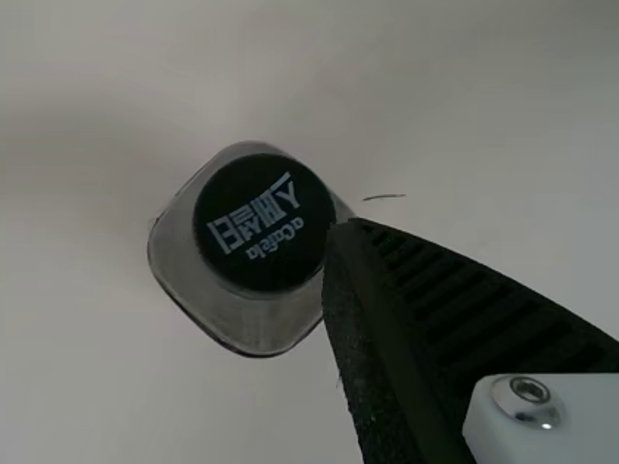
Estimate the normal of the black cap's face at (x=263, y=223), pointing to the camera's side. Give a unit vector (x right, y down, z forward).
[0.21, -0.07, -0.97]
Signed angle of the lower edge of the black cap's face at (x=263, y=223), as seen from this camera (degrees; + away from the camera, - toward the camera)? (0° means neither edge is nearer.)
-5
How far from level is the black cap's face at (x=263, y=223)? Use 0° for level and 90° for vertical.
5°.
